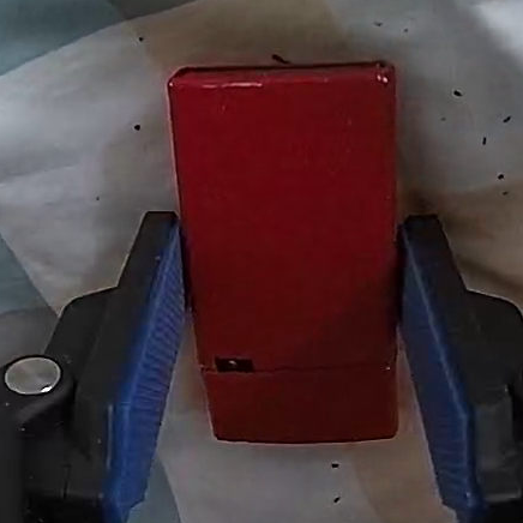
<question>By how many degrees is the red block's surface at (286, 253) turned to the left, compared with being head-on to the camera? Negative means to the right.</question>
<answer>5</answer>
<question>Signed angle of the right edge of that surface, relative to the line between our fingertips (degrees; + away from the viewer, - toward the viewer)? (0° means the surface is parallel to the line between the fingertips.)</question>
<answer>-5</answer>
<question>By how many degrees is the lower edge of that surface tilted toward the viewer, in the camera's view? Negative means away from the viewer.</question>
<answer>-25</answer>
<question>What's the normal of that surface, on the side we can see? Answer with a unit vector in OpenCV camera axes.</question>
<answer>x=-0.11, y=0.43, z=-0.90</answer>
